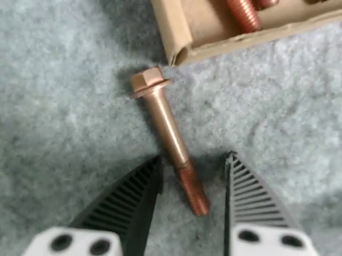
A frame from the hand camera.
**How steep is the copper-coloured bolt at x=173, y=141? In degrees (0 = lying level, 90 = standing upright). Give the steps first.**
Ends: lower x=203, y=215; upper x=143, y=71
Axis, upper to lower (right, down, forward): x=0.38, y=0.91, z=0.14
Up: x=0.06, y=0.07, z=-1.00
Result: 3 degrees

